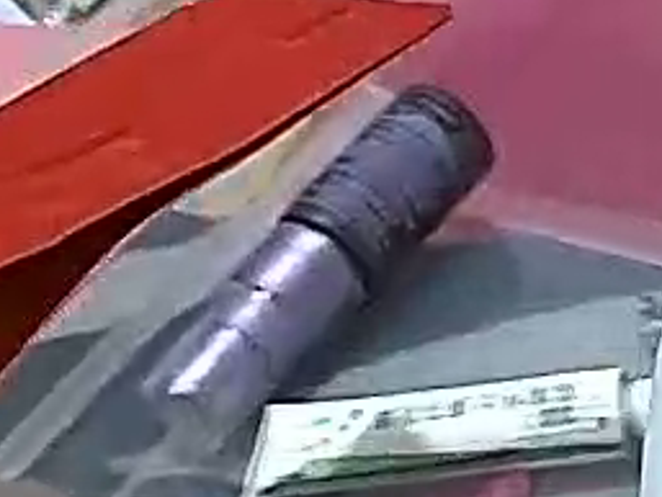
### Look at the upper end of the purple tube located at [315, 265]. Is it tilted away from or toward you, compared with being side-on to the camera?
away

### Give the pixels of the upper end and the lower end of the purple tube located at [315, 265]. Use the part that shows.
[461, 101] and [172, 431]

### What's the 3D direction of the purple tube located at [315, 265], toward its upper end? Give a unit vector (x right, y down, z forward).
x=0.63, y=-0.70, z=0.33

